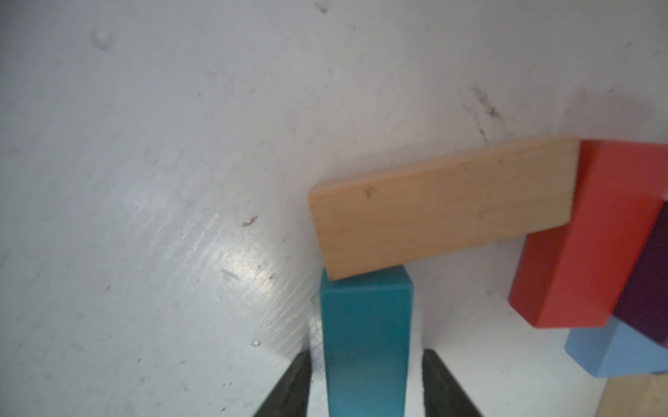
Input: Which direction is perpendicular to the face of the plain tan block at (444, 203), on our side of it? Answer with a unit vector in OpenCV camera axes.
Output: (0.04, 0.23, -0.97)
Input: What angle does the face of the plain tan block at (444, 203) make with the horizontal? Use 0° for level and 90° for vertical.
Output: 5 deg.
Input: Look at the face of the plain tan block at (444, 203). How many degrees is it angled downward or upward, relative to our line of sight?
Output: 14 deg downward.
